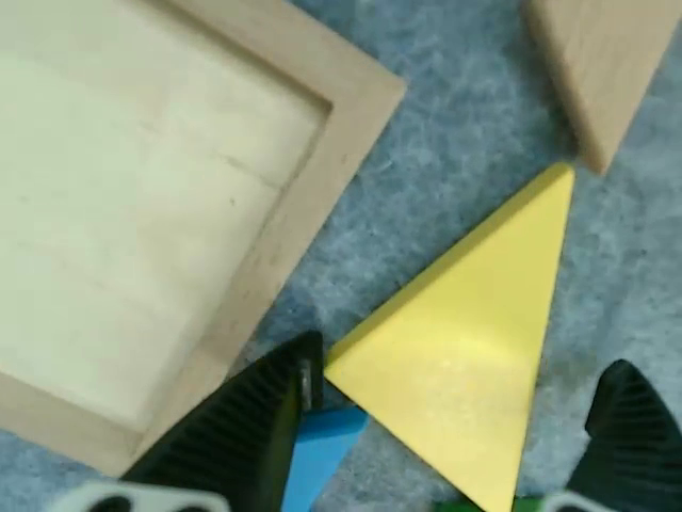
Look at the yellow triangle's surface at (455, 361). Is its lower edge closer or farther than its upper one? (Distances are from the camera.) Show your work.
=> Normal (right, down, forward): [-0.07, 0.39, -0.92]
Result: farther
